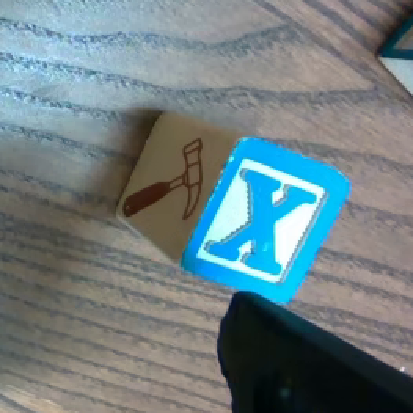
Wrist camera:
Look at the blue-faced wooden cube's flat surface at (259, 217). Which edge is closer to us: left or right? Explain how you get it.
Normal (right, down, forward): x=0.53, y=0.31, z=-0.79
Result: The left edge.
